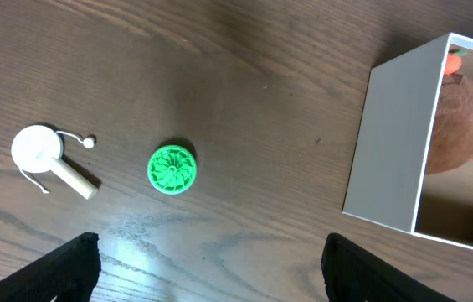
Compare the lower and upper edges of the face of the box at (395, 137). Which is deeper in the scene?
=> upper
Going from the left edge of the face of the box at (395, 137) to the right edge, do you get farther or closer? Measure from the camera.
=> closer
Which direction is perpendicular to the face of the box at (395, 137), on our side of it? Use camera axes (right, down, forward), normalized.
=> [-0.96, -0.24, -0.17]
